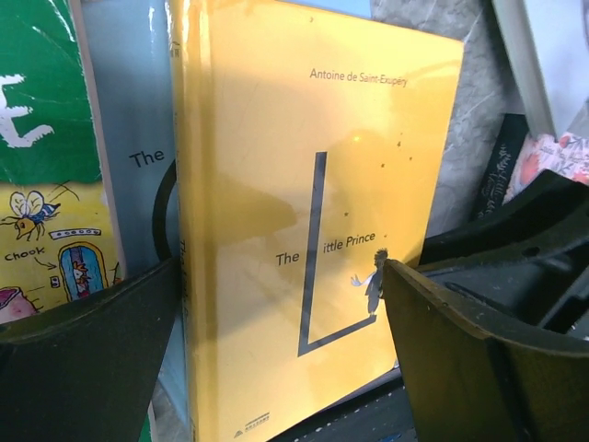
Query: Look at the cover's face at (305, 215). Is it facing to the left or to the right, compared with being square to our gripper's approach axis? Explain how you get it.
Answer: Normal (right, down, forward): (0.57, 0.32, -0.75)
Fingers: (0.01, -0.77, 0.64)
Result: To the right
